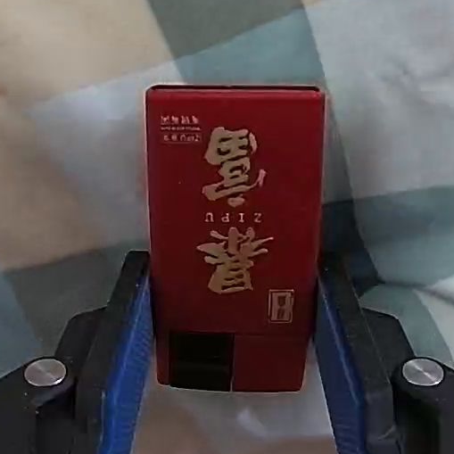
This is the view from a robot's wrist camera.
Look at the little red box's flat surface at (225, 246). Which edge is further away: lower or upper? The lower edge.
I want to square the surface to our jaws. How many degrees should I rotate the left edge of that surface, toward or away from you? Turn it 1° toward me.
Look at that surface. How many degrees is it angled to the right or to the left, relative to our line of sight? 1° to the left.
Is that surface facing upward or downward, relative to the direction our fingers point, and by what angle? 3° upward.
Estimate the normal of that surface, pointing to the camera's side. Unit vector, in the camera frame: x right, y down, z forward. [-0.02, 0.38, -0.92]
